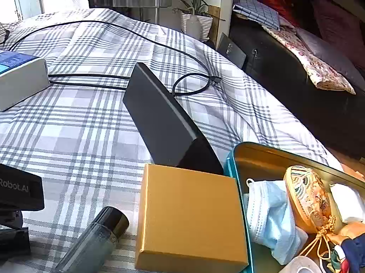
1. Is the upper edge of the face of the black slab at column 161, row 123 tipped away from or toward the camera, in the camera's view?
Away from the camera.
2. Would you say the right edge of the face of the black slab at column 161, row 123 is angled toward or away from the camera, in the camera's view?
Toward the camera.
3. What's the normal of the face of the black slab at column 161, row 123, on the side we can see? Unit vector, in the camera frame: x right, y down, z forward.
[-0.82, -0.11, -0.56]
